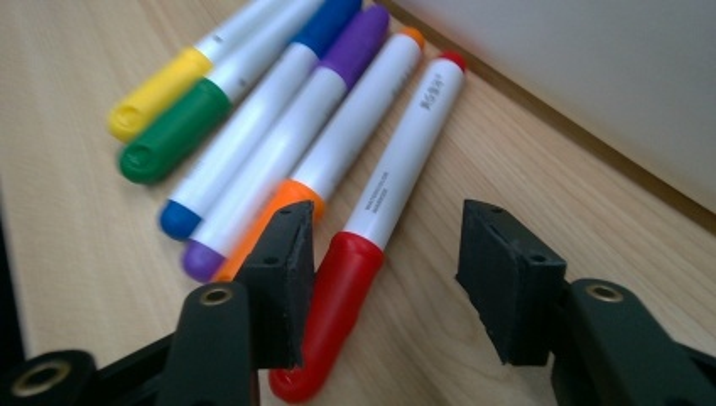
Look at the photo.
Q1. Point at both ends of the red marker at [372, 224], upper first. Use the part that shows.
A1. [451, 52] and [289, 402]

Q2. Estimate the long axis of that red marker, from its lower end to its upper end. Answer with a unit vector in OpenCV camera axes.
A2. (0.41, -0.82, 0.41)

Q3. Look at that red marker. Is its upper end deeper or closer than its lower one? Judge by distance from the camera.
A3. Deeper.

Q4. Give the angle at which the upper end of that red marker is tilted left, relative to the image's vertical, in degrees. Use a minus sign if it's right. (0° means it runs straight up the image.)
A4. -25

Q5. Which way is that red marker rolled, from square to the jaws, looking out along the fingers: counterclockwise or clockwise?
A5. Clockwise.

